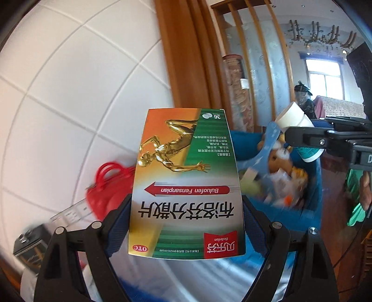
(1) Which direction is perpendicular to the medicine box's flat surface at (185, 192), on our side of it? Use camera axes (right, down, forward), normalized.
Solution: x=-0.01, y=-0.56, z=-0.83
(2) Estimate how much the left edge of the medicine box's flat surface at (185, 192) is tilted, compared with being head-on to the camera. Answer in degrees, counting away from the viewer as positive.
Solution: 1
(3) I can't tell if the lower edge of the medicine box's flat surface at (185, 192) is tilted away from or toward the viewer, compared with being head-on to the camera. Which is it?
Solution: toward the viewer
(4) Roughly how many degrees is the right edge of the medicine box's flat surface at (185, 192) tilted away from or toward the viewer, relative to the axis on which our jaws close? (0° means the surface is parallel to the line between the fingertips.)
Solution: 2 deg toward the viewer
